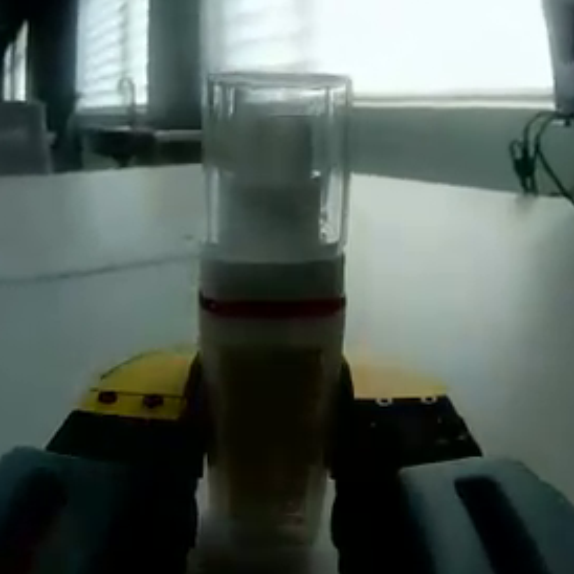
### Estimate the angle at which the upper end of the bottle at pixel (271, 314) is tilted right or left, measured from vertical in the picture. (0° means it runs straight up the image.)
2° left

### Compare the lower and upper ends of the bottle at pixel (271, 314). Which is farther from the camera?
Lower

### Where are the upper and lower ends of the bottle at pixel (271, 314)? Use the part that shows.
(263, 72) and (276, 550)

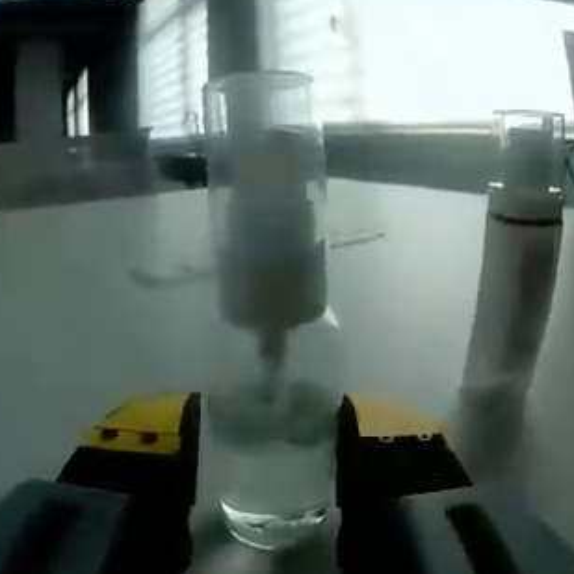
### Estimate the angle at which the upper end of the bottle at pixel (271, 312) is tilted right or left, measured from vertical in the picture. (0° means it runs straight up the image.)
2° left

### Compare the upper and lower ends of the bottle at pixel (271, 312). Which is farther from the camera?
Lower

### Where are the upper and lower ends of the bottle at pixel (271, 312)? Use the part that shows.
(262, 72) and (274, 549)

